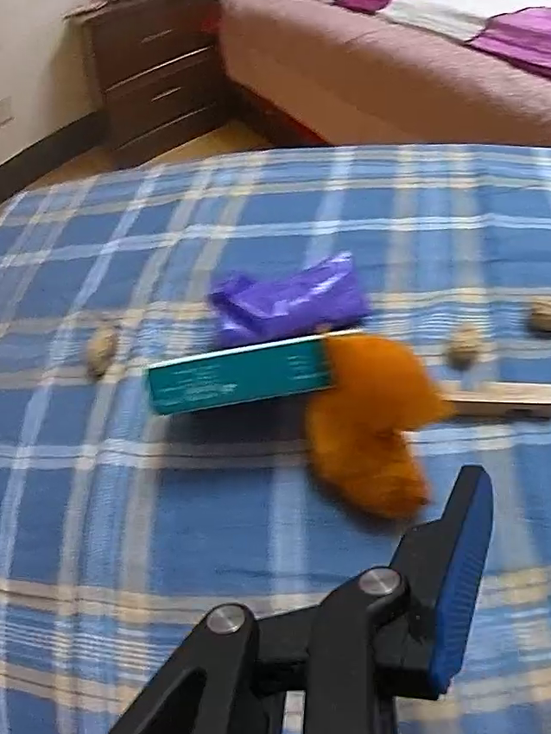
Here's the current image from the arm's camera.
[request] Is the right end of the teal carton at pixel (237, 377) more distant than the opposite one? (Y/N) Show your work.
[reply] Ends: right (327, 361); left (148, 393)
Axis, left to right (right, down, forward): x=0.98, y=-0.17, z=-0.12
Result: N
